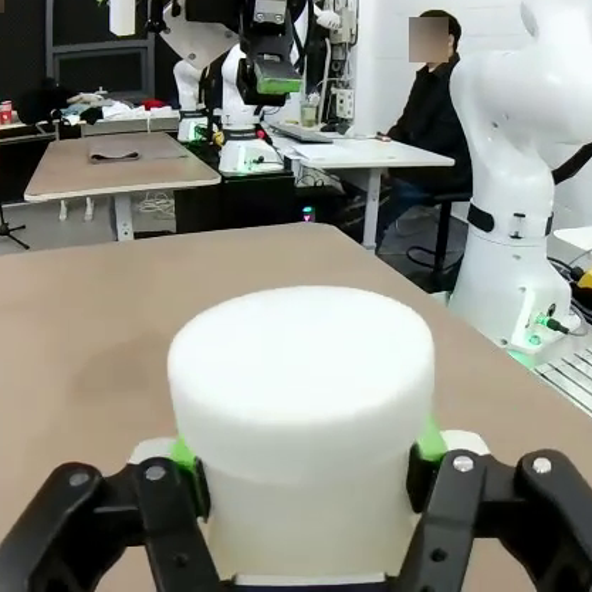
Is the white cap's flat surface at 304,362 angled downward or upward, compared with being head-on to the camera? up
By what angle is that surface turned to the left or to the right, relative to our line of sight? left by 2°
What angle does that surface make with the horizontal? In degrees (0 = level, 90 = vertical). 2°
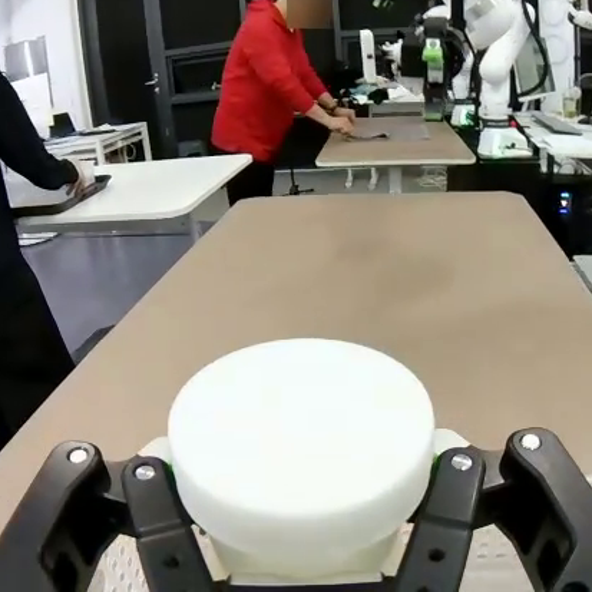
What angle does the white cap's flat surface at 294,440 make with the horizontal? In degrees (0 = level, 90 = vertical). 6°
